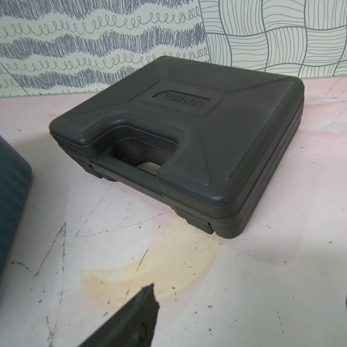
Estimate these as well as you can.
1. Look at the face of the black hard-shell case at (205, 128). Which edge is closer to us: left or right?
the right edge
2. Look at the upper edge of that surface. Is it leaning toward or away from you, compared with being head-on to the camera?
away
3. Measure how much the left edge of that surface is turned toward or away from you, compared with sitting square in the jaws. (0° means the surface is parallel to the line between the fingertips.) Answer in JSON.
{"direction": "away", "degrees": 4}
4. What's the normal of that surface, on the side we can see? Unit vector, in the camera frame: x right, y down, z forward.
x=-0.34, y=-0.66, z=-0.67
